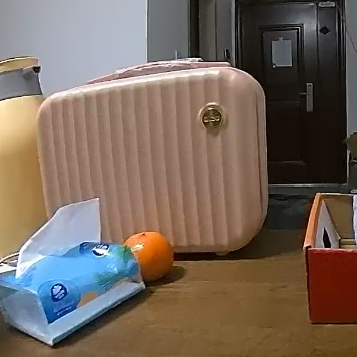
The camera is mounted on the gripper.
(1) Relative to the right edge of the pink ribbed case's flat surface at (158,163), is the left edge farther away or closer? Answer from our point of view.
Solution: farther away
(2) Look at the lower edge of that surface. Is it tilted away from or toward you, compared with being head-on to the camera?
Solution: away
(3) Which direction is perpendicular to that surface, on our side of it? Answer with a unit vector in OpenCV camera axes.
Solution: [-0.30, 0.17, -0.94]
